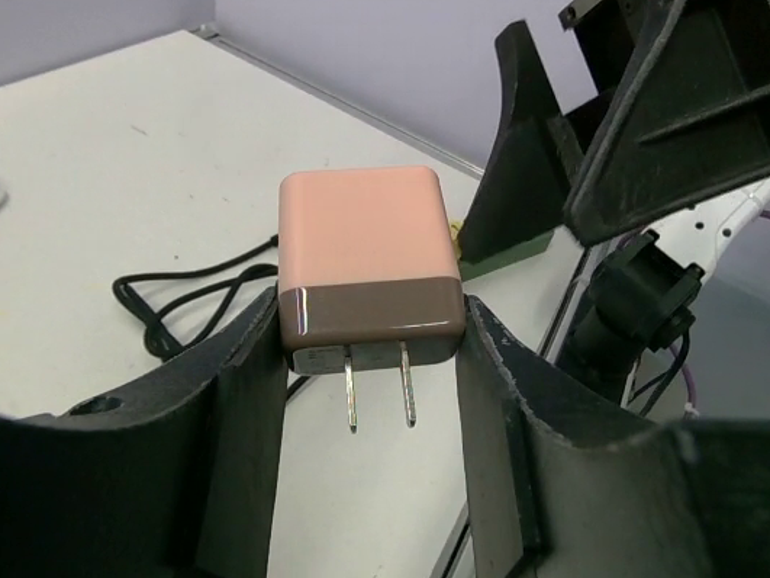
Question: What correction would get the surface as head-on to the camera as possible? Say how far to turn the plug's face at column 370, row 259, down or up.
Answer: Turn it 25 deg down

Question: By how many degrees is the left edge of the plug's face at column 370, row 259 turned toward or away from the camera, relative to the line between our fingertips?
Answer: 3 deg toward the camera

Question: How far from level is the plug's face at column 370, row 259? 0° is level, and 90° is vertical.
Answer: 23 deg

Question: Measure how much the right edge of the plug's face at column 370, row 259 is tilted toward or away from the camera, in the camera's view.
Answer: 0 deg

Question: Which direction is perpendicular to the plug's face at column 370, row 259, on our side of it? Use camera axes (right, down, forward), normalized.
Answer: x=0.02, y=-0.38, z=-0.93

